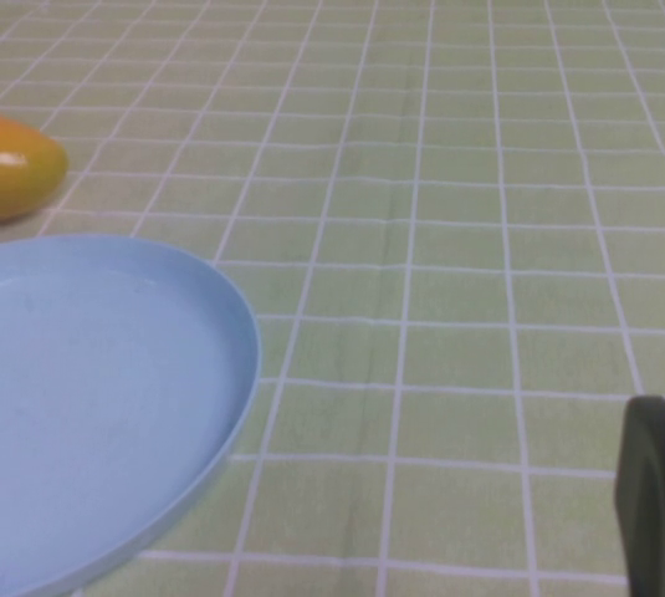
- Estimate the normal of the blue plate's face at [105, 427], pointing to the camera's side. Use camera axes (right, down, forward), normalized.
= x=-0.06, y=-0.76, z=-0.64
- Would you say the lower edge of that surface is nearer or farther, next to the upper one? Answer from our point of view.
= Nearer
